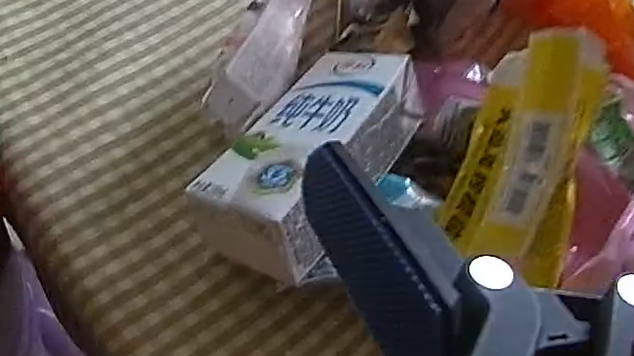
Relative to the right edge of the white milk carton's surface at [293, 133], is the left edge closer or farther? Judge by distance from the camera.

farther

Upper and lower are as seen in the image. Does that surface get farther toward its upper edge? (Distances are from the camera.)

yes

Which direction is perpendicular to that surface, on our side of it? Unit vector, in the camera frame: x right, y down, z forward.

(-0.22, -0.73, -0.64)

